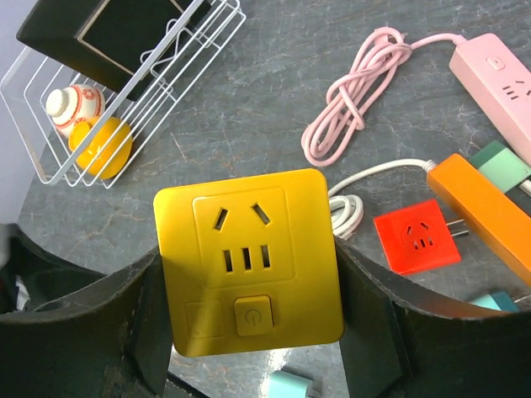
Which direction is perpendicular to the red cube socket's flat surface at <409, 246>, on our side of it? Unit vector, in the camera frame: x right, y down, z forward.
(-0.43, -0.21, -0.88)
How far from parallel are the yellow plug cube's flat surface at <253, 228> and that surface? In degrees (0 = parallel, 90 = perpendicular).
28°
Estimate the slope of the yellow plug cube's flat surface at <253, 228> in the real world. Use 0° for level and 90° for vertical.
28°
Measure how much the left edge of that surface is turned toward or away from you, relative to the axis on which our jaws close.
away by 1°
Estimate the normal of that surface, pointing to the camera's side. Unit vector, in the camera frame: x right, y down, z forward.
(-0.01, 0.00, -1.00)
